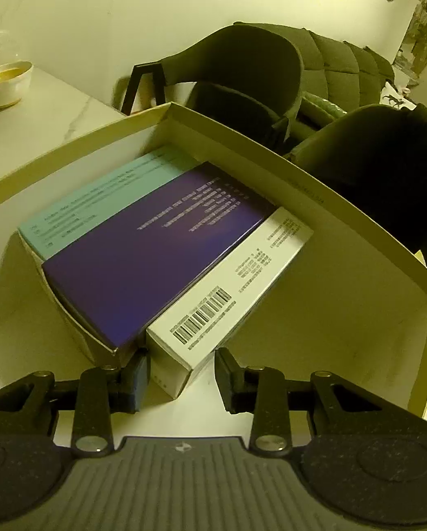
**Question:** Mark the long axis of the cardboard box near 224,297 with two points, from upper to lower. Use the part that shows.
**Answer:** 299,218 and 147,374

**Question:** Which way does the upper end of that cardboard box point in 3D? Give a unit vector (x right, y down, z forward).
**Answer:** (0.62, -0.57, 0.53)

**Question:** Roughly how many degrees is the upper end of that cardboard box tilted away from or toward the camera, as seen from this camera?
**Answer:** 34° away.

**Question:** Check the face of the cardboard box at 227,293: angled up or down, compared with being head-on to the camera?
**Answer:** Up.

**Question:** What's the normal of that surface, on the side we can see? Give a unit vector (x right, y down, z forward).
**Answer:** (0.20, -0.55, -0.81)

